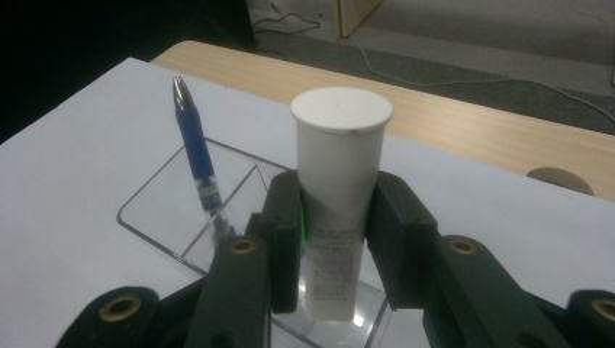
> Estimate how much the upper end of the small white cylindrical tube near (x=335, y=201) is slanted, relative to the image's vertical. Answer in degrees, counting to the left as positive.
-3
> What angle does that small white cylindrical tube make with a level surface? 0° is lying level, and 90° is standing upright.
74 degrees
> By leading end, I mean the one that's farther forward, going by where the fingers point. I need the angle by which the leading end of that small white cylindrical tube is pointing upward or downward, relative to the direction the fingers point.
Down by 71 degrees
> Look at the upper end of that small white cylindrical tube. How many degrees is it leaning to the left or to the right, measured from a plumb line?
Right by 8 degrees
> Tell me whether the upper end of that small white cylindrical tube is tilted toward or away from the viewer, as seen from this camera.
Toward
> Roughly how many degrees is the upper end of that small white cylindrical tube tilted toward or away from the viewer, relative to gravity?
Away by 14 degrees
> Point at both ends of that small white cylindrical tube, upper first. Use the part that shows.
(x=340, y=87) and (x=330, y=320)
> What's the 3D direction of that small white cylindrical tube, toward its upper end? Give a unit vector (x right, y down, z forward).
(-0.02, -0.80, -0.60)
